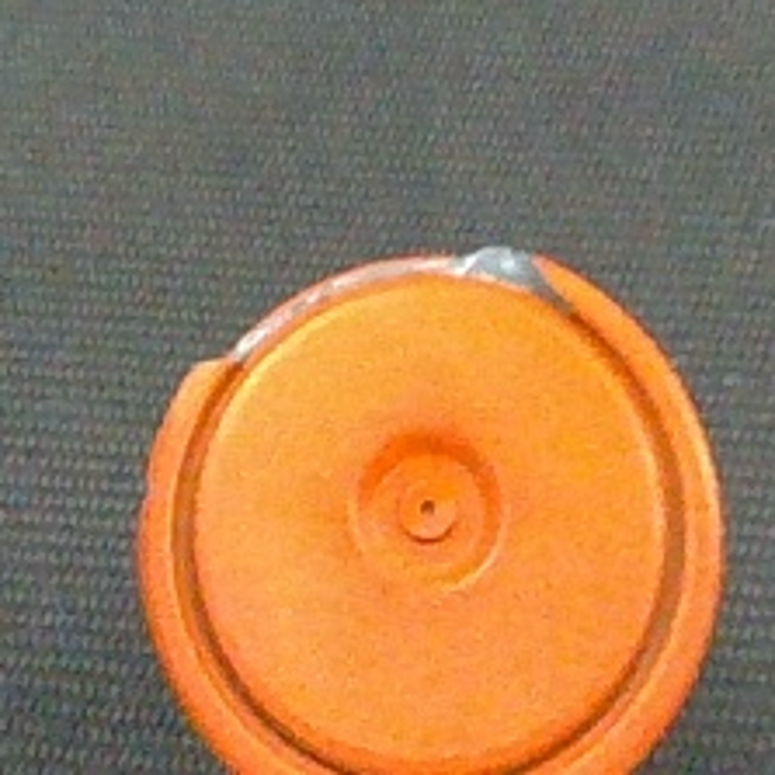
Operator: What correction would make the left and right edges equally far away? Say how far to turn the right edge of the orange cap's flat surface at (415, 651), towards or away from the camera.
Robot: 0°
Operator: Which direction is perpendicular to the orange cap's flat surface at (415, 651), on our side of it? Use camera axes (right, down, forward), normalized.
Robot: (-0.02, -0.28, -0.96)
